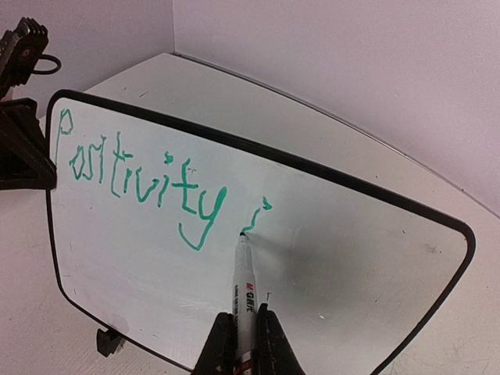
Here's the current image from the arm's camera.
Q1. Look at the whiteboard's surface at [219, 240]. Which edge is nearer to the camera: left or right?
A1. the right edge

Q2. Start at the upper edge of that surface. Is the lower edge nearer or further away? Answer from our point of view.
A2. further away

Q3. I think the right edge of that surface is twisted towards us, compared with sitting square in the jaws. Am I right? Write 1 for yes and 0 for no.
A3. 1

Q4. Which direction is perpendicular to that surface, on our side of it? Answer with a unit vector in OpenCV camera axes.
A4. (-0.23, 0.28, -0.93)

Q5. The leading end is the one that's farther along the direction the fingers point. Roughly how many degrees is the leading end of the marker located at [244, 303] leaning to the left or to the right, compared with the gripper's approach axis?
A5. to the left by 1°

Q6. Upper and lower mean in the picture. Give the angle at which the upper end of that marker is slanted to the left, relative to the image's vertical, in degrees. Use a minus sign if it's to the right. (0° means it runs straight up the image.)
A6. 1

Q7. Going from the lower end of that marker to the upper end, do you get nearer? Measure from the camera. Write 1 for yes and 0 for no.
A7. 0

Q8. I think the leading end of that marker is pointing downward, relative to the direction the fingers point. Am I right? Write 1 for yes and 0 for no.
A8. 1

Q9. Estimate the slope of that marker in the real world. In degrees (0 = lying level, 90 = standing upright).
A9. 33°

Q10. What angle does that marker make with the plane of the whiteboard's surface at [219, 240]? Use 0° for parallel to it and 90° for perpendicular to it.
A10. 75°

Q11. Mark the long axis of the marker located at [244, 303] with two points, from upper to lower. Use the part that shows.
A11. [243, 232] and [246, 374]

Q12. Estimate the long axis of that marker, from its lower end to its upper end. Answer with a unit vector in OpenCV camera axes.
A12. (-0.03, -0.29, 0.96)

